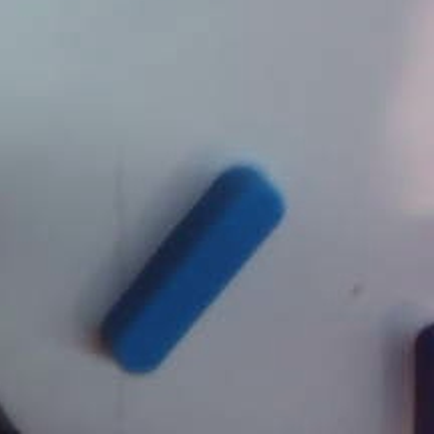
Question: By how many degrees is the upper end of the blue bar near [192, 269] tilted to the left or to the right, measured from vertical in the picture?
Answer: right by 40 degrees

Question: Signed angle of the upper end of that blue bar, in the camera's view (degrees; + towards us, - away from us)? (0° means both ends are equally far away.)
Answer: 13

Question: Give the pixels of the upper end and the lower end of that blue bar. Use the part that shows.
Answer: [267, 178] and [116, 360]

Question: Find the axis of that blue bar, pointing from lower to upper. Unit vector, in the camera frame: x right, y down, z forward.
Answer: x=0.62, y=-0.77, z=-0.18

